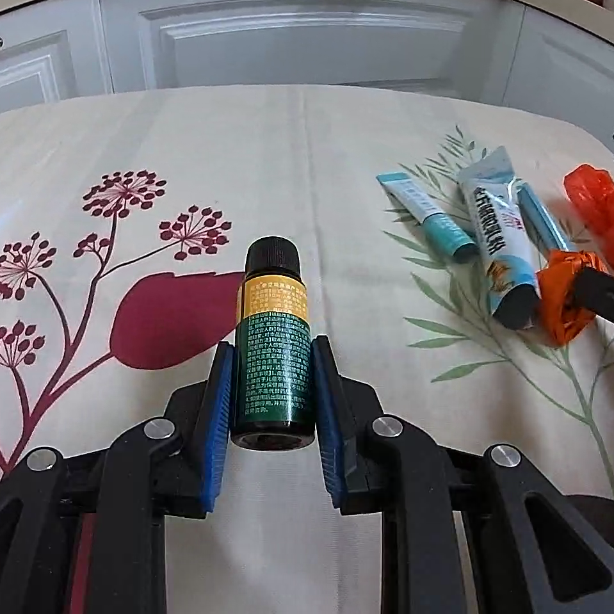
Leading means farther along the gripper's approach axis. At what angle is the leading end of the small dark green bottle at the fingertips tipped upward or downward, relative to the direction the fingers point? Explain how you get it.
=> Ends: upper (273, 237); lower (274, 450)
Axis, lower to upper (right, down, forward): x=-0.06, y=-0.82, z=0.57
Fingers: x=-0.09, y=-0.38, z=0.92
Result: 32° upward
